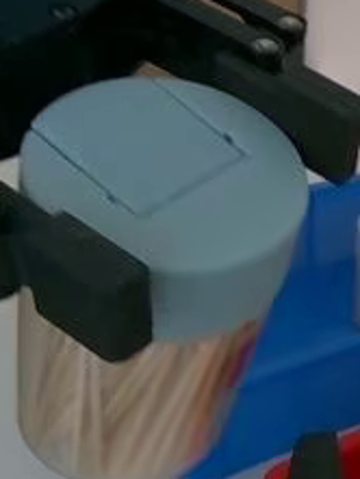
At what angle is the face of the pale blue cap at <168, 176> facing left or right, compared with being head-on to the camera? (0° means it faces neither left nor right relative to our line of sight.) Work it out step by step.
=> Normal (right, down, forward): x=0.11, y=-0.64, z=-0.76
Result: 9° right
